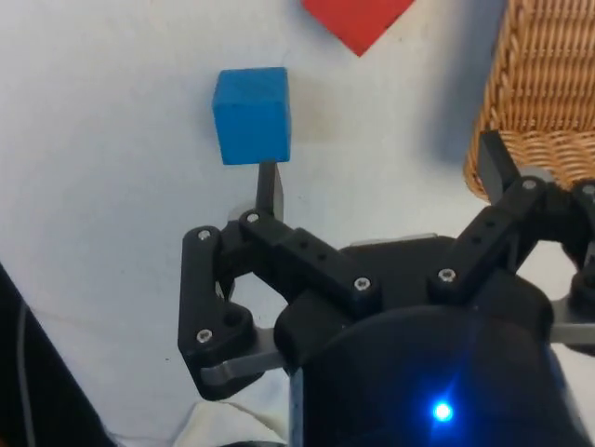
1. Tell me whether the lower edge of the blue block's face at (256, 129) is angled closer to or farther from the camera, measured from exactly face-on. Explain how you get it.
Normal (right, down, forward): x=-0.01, y=0.64, z=-0.76
Result: farther
